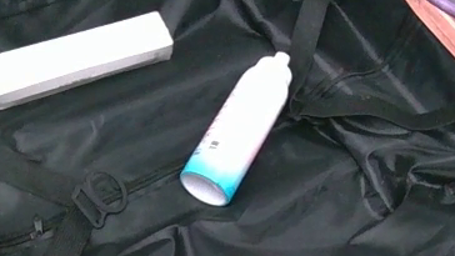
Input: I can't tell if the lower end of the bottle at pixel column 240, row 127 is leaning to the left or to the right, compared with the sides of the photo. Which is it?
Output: left
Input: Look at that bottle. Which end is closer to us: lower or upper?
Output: lower
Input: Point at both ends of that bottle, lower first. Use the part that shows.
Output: column 197, row 199 and column 284, row 52
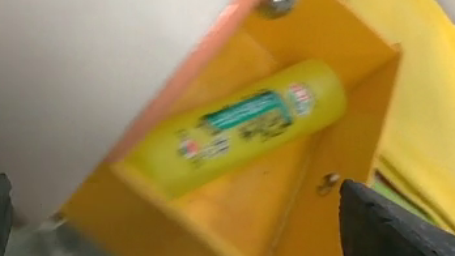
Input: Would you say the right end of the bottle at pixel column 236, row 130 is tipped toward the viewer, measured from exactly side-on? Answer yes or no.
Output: no
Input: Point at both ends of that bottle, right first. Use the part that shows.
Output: column 340, row 81 and column 134, row 177
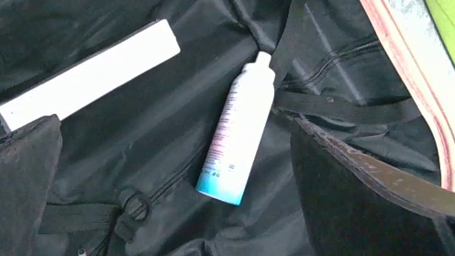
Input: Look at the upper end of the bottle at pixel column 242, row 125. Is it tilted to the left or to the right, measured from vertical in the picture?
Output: right
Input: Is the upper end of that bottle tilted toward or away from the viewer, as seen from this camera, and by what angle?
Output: away by 18°
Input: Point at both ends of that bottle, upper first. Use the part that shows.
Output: column 267, row 53 and column 216, row 199
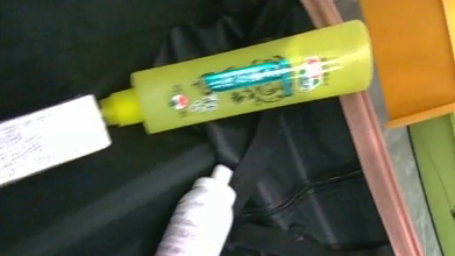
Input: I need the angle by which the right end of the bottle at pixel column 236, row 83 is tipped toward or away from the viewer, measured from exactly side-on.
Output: away by 5°
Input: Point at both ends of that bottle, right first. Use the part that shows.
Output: column 371, row 54 and column 102, row 113
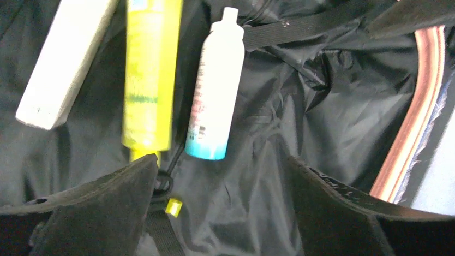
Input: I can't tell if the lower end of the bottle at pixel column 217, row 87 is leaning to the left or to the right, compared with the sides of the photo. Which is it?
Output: left
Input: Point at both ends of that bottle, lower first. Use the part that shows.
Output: column 205, row 159 and column 231, row 7
